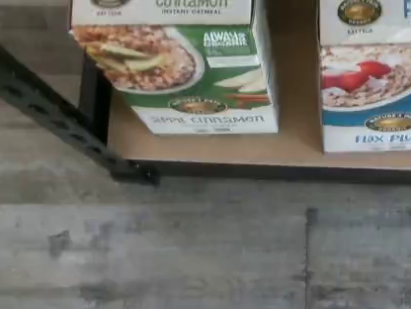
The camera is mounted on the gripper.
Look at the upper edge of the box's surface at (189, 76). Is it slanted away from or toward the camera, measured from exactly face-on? Toward.
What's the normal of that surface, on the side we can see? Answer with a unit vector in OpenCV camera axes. [-0.04, 0.95, -0.32]
